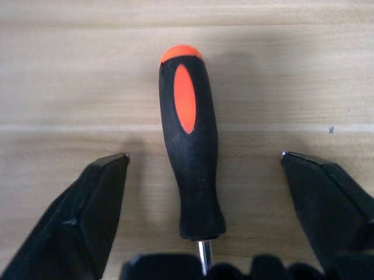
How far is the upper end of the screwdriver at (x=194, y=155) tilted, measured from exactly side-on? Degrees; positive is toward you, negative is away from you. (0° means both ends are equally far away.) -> -7
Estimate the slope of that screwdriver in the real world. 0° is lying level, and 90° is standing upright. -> 9 degrees
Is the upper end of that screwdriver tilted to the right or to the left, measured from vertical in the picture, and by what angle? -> 7 degrees to the left
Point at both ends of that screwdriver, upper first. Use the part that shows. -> (x=180, y=44) and (x=209, y=274)
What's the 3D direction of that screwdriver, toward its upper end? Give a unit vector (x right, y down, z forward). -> x=-0.12, y=-0.98, z=0.18
